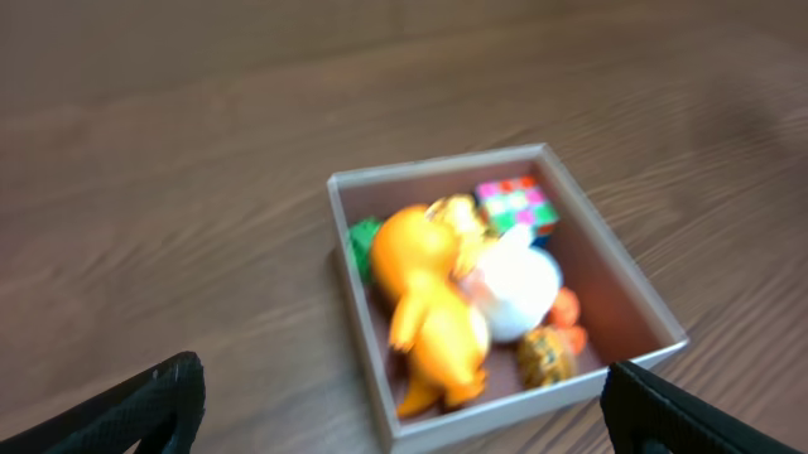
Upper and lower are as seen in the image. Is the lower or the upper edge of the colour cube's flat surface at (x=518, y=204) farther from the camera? Upper
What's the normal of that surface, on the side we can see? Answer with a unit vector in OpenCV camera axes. [0.05, -0.60, -0.80]
